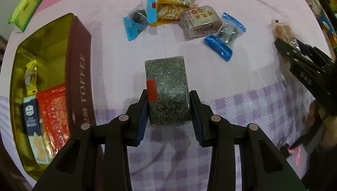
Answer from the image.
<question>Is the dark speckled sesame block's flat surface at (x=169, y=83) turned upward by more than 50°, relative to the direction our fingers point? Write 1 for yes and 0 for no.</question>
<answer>0</answer>
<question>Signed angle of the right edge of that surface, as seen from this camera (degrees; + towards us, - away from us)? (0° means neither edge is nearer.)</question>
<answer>3</answer>
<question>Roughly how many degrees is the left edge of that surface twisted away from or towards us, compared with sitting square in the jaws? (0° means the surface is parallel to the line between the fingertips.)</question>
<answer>Away from us by 4°.</answer>
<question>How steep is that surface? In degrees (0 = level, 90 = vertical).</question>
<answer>3°.</answer>
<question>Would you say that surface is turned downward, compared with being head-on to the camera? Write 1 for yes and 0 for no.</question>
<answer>0</answer>
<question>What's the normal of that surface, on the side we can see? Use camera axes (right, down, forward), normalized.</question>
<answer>[-0.05, -0.12, -0.99]</answer>
